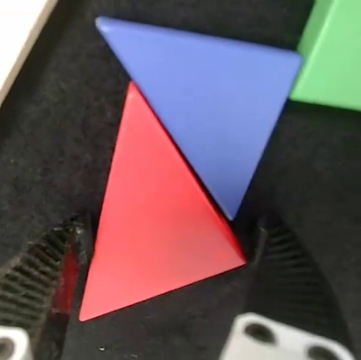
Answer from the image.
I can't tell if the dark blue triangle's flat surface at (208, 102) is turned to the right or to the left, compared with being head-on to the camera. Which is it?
right

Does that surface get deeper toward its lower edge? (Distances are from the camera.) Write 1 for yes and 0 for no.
1

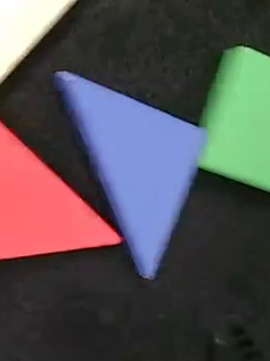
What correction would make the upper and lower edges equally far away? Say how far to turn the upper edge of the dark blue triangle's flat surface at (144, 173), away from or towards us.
turn it 7 deg away from us

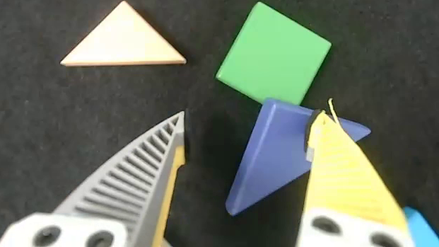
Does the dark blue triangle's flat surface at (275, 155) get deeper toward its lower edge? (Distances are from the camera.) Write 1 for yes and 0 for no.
1

